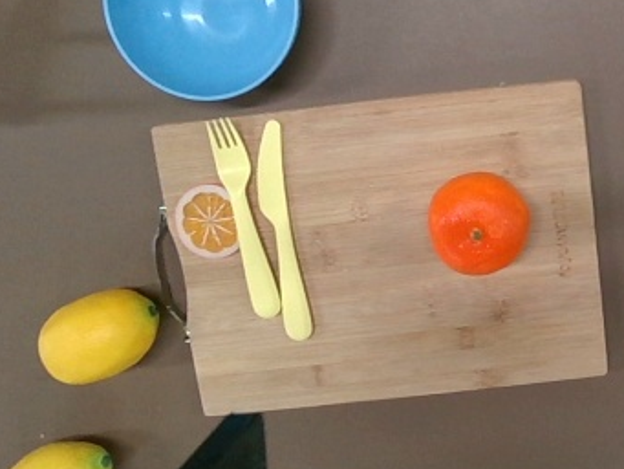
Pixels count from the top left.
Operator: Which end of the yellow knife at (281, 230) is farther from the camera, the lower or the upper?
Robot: lower
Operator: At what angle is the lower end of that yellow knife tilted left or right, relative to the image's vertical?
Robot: 11 degrees right
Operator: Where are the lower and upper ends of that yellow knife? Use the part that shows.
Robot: (302, 340) and (261, 121)
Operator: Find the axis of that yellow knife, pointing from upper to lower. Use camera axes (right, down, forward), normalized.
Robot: [0.18, 0.97, 0.18]
